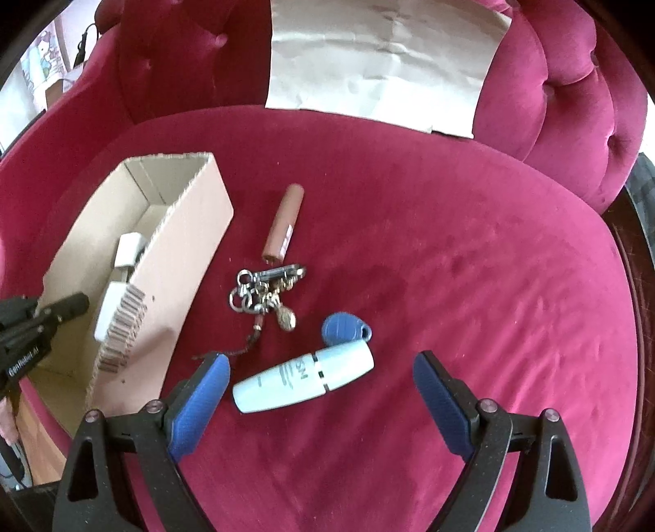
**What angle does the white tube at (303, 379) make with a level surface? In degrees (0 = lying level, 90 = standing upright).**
2°

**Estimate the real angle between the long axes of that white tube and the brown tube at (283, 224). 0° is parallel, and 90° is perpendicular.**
58°

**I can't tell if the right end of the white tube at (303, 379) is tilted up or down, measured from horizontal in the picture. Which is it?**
Up

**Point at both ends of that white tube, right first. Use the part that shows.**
(370, 352) and (234, 401)

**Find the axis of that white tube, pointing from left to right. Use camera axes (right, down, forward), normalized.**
(0.93, -0.34, 0.14)

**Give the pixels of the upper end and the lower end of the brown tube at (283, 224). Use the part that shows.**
(297, 184) and (270, 264)

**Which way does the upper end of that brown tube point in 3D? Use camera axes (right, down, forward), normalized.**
(0.18, -0.87, 0.45)

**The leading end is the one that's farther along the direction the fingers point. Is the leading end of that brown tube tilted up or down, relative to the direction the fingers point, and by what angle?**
Up by 52°

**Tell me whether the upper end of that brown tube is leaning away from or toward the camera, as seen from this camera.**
Away

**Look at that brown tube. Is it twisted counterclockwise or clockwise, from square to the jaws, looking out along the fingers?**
Clockwise

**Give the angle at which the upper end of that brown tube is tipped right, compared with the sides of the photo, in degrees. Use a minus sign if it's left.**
19

